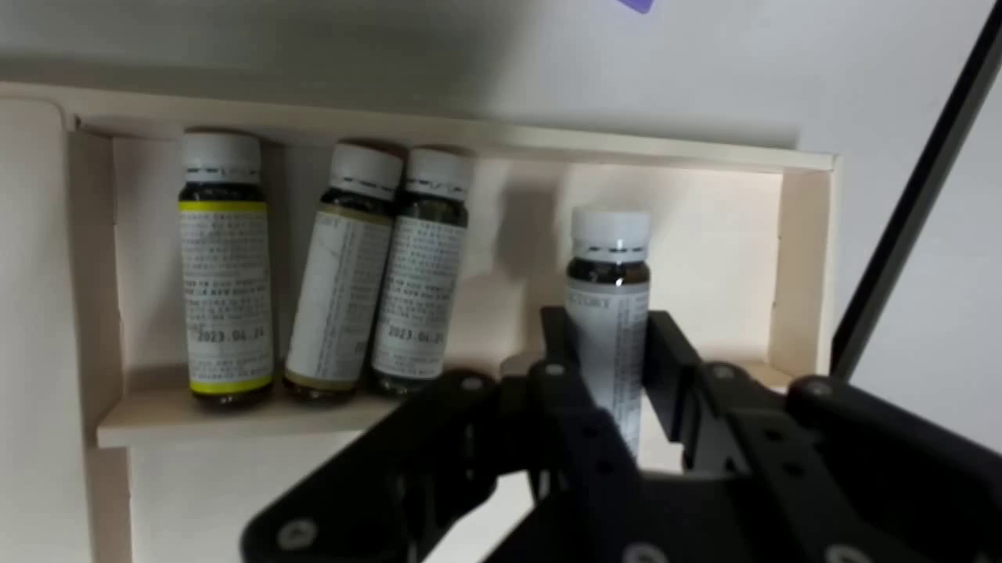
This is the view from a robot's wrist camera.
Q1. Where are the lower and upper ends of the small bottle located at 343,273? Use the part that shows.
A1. 319,401 and 367,148

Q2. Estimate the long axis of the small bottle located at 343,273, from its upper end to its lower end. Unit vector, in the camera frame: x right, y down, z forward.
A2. x=-0.20, y=0.98, z=0.05

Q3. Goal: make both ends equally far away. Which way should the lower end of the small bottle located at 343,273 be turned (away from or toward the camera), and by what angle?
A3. Turn it toward the camera by 5°.

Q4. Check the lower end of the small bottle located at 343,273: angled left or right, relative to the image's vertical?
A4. Left.

